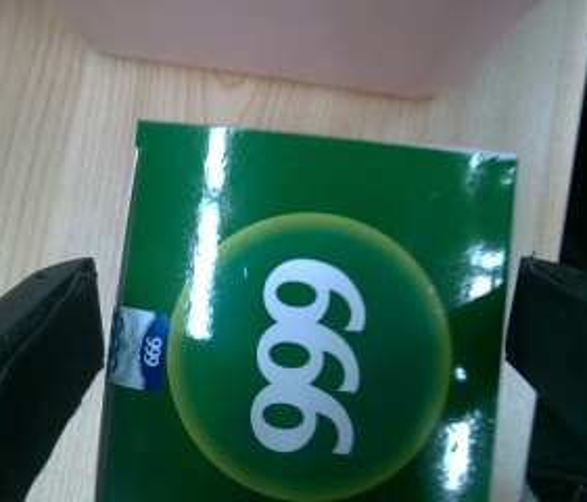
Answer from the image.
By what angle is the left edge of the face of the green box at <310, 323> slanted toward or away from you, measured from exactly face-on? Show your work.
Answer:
Normal (right, down, forward): (0.04, -0.06, -1.00)
Result: 5 degrees toward me
